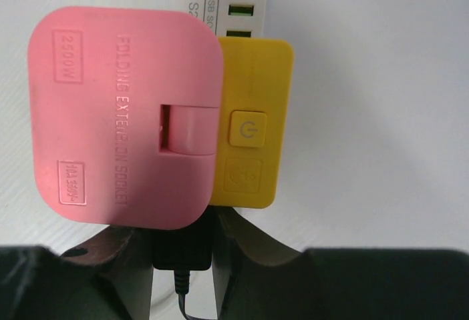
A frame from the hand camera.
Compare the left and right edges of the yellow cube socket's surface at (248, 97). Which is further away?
right
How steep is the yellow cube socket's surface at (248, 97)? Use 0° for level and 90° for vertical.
5°
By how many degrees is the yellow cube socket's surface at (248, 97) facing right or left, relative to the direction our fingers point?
left by 2°
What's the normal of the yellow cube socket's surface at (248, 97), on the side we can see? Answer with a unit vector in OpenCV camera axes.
(0.13, 0.23, -0.96)
